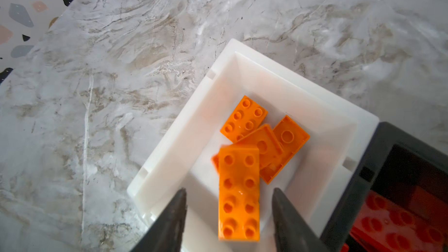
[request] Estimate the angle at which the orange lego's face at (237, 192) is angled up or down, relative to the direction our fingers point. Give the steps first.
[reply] Normal (right, down, forward): x=-0.10, y=-0.04, z=-0.99
Fingers: x=0.02, y=-0.55, z=0.83
Result: 36° up
